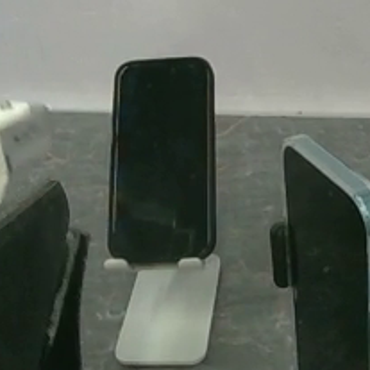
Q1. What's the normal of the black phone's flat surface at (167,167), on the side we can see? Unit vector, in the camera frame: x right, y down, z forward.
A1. [-0.23, -0.18, -0.96]

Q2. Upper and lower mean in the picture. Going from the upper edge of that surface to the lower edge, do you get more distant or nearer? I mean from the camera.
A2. nearer

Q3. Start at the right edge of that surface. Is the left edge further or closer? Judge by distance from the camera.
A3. further

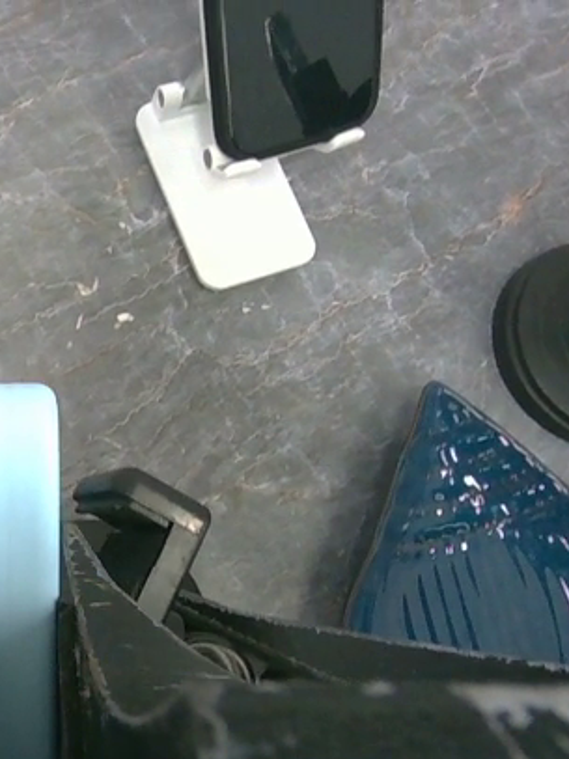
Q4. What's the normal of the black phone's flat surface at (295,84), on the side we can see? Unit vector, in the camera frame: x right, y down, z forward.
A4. [0.51, 0.40, -0.76]

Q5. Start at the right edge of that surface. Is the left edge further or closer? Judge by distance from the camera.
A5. closer

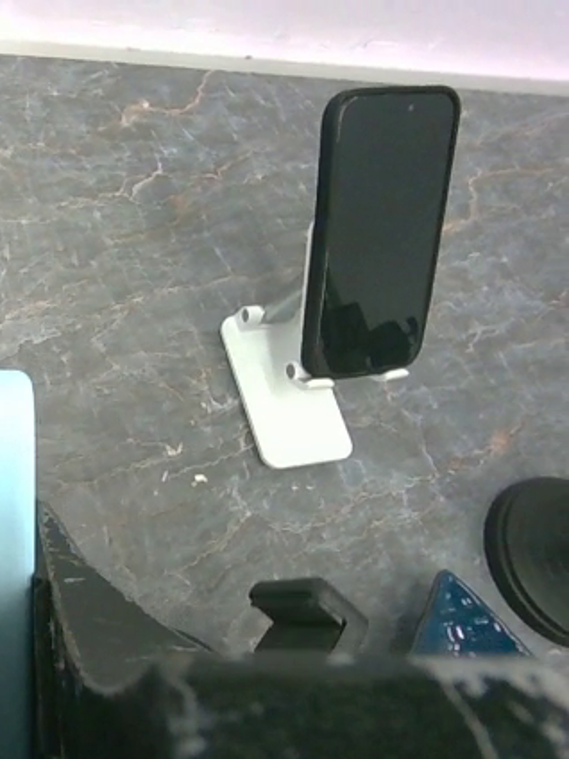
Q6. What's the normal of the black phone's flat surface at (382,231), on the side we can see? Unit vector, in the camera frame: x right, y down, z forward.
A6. [0.53, 0.31, -0.79]

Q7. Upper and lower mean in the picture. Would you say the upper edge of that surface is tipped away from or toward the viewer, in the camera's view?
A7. toward

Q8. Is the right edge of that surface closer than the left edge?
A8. no

